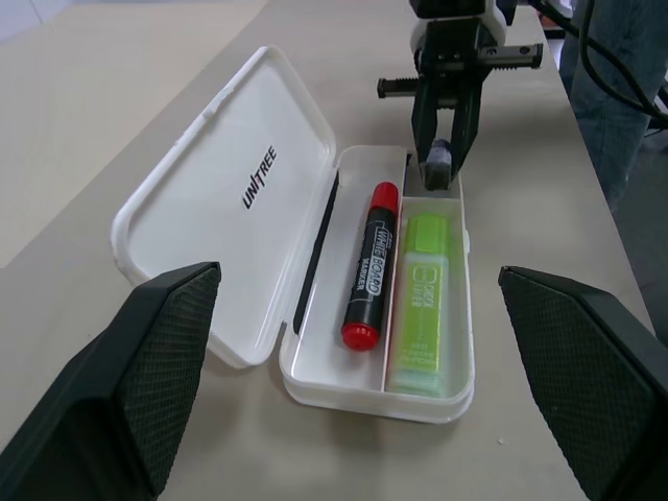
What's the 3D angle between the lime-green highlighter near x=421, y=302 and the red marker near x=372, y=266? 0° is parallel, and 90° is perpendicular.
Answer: 2°
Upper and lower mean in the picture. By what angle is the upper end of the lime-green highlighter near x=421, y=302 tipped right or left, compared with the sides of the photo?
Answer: 5° right
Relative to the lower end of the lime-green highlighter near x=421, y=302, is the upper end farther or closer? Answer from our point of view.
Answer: farther
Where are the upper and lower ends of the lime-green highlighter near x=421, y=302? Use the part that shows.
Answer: x=429, y=214 and x=412, y=395
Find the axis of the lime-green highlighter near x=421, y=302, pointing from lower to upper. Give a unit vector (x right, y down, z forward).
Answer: (0.21, -0.74, 0.65)
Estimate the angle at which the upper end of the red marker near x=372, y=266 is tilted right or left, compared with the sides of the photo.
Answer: 10° right
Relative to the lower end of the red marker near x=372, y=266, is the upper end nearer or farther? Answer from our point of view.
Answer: farther
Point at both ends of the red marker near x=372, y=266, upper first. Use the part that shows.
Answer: x=387, y=182 and x=358, y=350
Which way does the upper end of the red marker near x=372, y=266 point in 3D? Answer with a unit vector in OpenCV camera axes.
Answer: (0.19, -0.72, 0.67)
